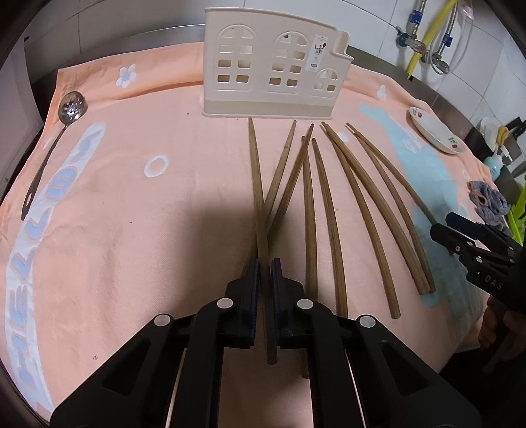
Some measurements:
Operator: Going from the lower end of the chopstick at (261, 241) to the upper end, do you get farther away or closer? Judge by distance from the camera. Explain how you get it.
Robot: Ends: upper (252, 117); lower (272, 364)
Axis, lower to upper (right, down, forward): [-0.08, -0.83, 0.55]
Result: Farther away.
